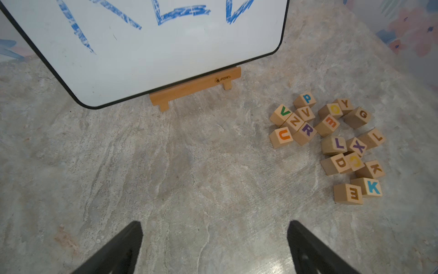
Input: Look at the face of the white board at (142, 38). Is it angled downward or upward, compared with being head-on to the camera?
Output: down
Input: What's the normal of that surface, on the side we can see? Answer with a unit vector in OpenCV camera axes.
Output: (0.42, 0.64, -0.65)
